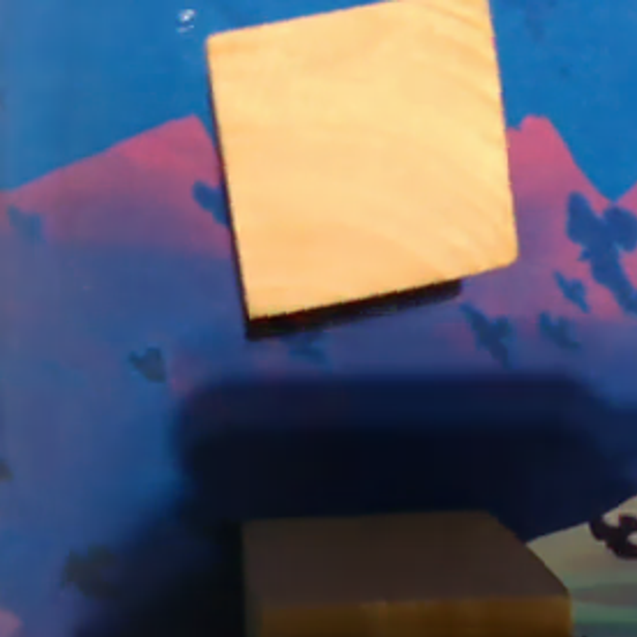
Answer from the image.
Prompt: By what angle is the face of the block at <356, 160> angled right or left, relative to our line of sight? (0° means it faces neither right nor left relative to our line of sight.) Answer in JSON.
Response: {"direction": "right", "degrees": 6}

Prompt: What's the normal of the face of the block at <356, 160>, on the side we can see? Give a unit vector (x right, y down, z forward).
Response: x=0.07, y=0.12, z=-0.99

